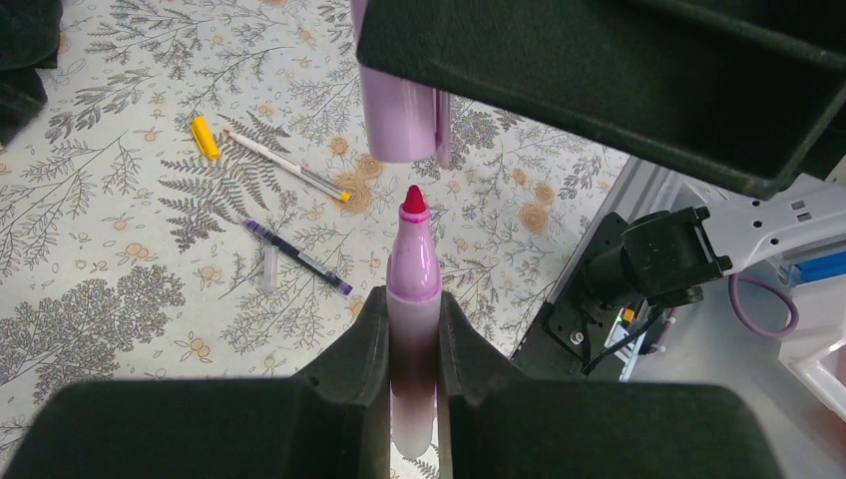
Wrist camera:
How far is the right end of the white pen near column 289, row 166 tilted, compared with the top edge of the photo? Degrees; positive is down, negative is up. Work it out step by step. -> Ends: right column 348, row 198; left column 224, row 129
Result: 29
